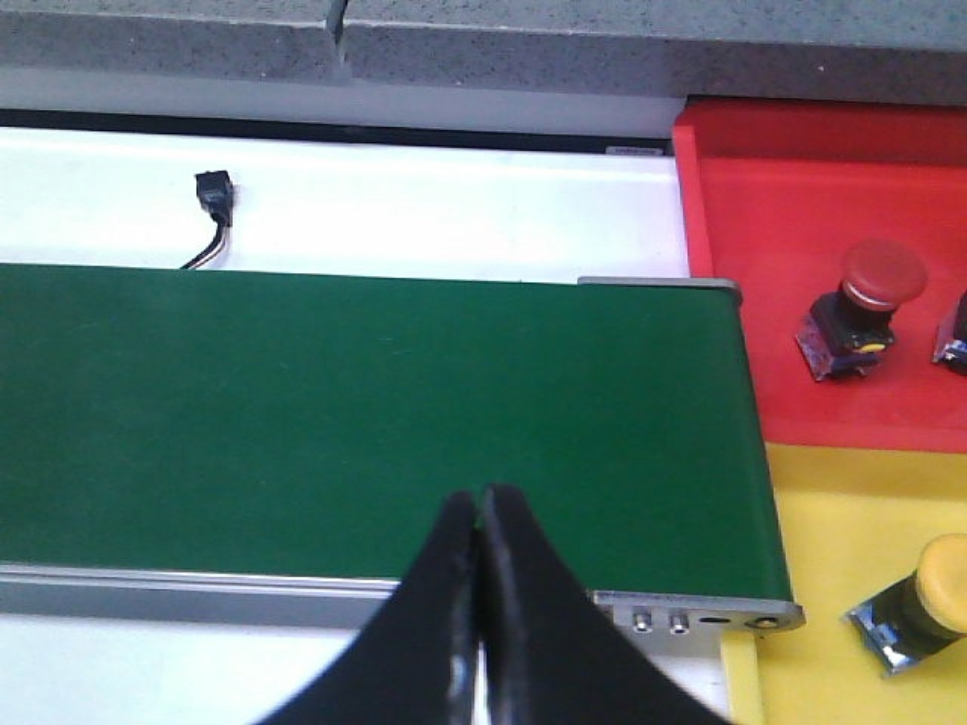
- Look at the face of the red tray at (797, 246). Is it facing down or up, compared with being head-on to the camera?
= Up.
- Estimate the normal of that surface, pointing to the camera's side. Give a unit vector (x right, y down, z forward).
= x=0.00, y=-0.55, z=-0.84
